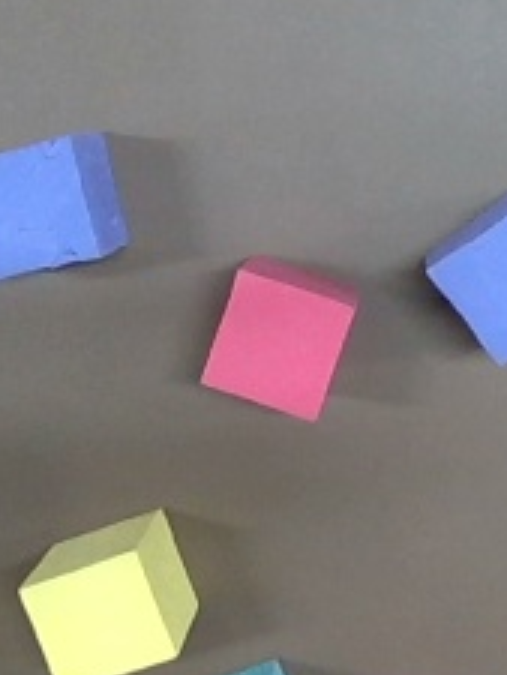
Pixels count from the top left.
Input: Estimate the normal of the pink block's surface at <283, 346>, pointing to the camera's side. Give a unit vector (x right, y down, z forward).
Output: (-0.15, 0.21, -0.97)
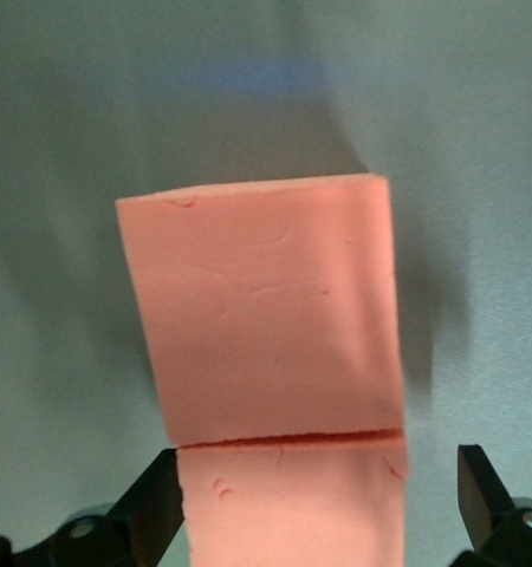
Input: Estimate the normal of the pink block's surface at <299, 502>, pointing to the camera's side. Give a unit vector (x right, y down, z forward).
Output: (-0.18, 0.23, -0.95)
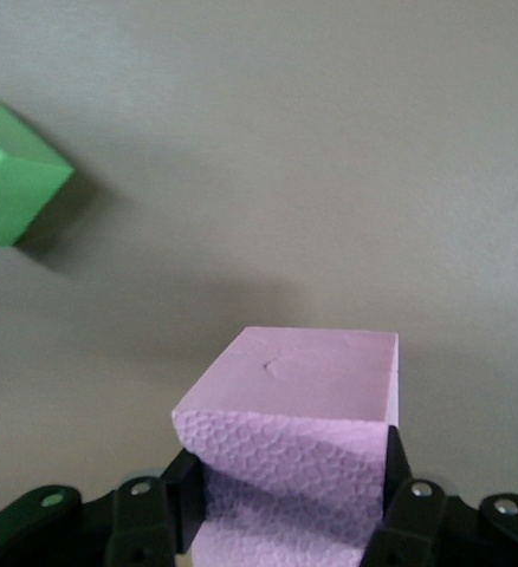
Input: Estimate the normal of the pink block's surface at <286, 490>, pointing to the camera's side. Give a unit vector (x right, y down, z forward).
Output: (-0.31, 0.24, -0.92)
